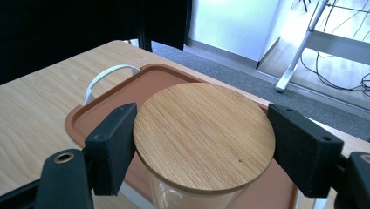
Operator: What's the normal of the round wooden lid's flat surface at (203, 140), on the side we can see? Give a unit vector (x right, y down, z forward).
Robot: [0.01, -0.74, -0.67]
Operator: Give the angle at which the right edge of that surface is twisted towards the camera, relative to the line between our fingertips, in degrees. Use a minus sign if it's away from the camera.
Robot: 0
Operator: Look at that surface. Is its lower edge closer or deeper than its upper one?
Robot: closer
